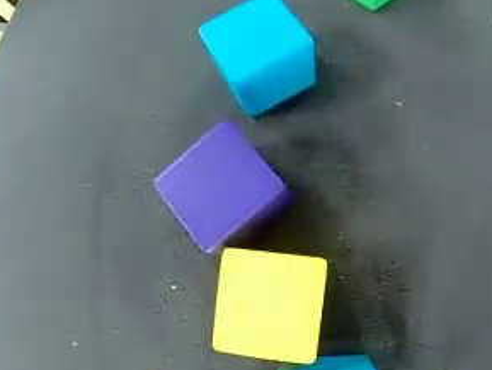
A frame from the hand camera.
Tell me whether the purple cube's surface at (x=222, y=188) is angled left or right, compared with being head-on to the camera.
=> left
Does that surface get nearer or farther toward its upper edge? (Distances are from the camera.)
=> farther
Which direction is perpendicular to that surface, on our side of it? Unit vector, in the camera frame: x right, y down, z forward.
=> [-0.22, -0.26, -0.94]
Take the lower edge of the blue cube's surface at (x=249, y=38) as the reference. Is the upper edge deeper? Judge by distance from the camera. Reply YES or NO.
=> YES
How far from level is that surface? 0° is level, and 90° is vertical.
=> 2°
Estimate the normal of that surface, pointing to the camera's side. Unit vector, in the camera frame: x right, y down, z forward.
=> [-0.21, -0.20, -0.96]
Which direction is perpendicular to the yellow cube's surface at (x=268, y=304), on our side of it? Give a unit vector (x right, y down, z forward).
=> [-0.22, -0.21, -0.95]
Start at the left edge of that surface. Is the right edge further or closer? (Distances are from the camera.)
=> closer
